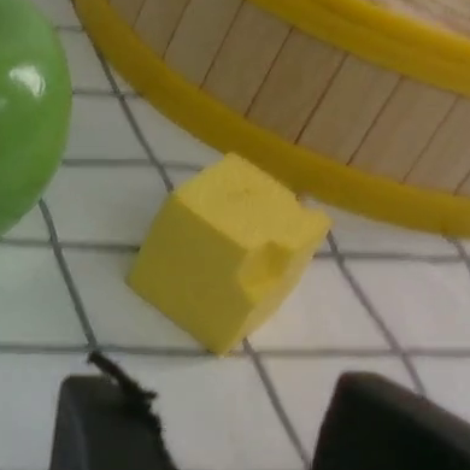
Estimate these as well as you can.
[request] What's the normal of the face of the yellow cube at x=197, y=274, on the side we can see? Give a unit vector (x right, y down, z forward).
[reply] [-0.48, 0.35, -0.80]
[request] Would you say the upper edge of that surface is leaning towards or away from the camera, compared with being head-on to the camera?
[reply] towards
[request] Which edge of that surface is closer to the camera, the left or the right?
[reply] right
